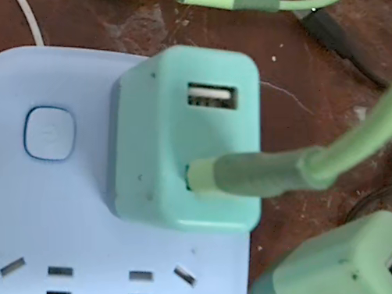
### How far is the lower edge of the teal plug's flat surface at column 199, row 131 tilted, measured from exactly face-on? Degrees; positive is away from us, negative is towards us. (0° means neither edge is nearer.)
-7

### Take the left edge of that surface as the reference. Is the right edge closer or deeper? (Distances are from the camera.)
Deeper.

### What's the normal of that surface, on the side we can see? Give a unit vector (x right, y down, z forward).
(0.39, -0.09, -0.92)

